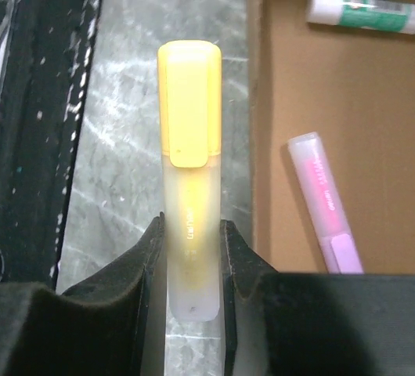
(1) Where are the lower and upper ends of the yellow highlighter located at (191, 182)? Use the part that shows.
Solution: (197, 321) and (186, 41)
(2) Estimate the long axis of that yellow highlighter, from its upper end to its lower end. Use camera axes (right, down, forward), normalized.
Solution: [0.02, 0.95, 0.31]
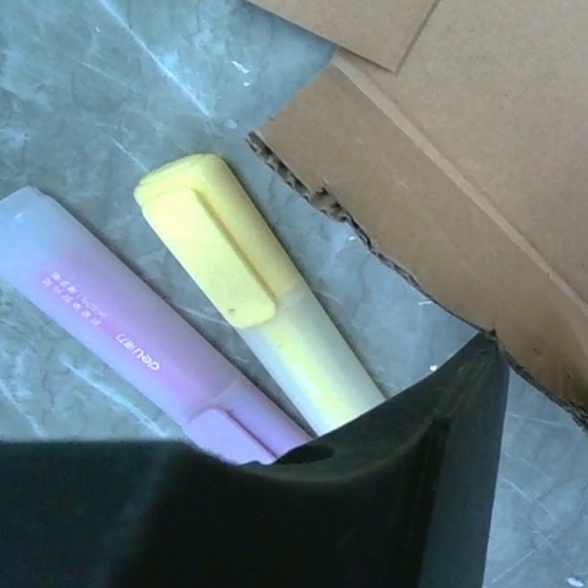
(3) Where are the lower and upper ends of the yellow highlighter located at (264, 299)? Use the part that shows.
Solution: (354, 421) and (167, 165)
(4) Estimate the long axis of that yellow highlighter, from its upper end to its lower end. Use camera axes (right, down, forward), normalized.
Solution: [0.50, 0.78, 0.38]
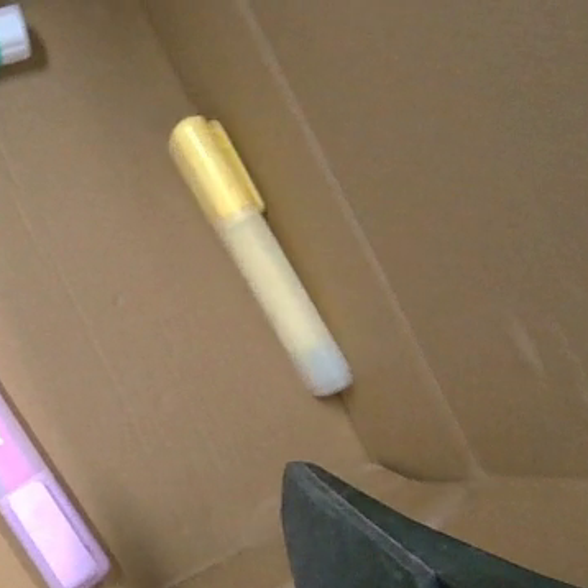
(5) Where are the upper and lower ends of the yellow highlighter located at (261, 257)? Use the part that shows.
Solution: (183, 119) and (336, 393)
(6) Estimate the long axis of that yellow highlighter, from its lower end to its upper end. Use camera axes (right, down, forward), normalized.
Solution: [-0.49, -0.87, 0.03]
